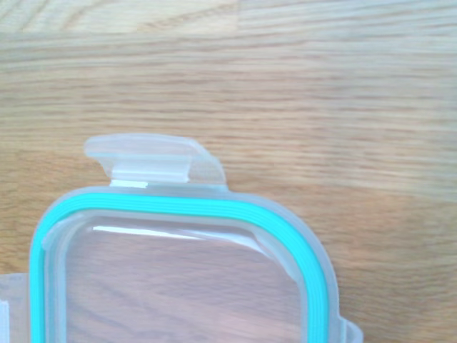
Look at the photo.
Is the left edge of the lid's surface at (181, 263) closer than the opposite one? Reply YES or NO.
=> NO
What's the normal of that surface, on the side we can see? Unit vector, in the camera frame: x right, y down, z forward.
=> (-0.33, 0.03, -0.94)
